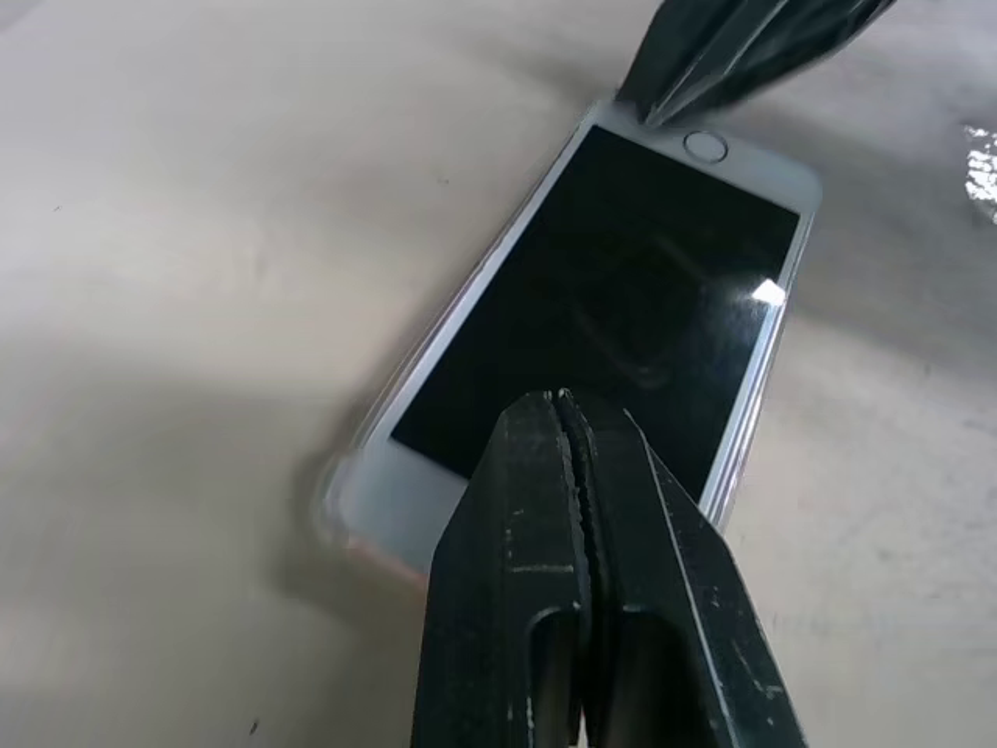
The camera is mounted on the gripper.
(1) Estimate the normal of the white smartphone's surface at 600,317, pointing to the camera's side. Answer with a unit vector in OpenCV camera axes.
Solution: [0.10, -0.50, -0.86]
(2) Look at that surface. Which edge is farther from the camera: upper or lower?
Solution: upper
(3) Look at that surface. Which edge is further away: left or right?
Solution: right
